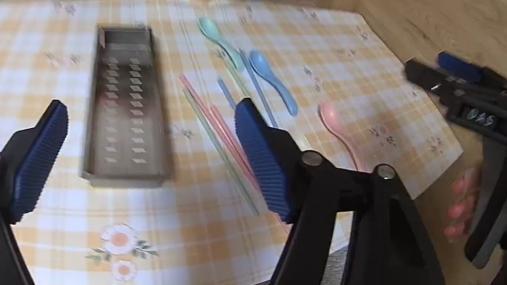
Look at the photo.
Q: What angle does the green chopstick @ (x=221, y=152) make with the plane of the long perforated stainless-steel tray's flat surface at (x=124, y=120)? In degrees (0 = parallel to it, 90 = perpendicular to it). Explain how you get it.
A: Ends: lower (x=258, y=215); upper (x=183, y=88)
Axis, upper to lower (right, down, forward): [0.54, 0.79, -0.30]
Other normal: [0.33, -0.54, -0.78]
Result: 1 degree
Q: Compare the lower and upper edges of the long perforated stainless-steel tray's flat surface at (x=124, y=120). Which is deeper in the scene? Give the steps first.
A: Normal (right, down, forward): [0.33, -0.54, -0.78]
Result: the upper edge
